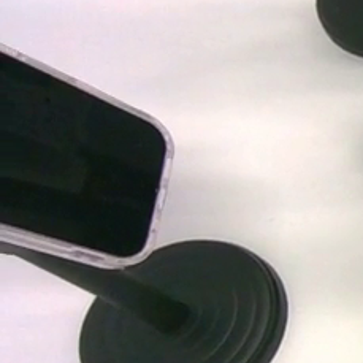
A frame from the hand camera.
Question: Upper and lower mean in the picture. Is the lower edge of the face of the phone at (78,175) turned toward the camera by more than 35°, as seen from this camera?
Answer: No.

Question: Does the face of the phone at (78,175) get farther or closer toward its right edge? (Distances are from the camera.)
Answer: Farther.

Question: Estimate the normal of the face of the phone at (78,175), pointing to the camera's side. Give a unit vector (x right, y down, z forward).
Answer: [0.62, -0.19, -0.76]

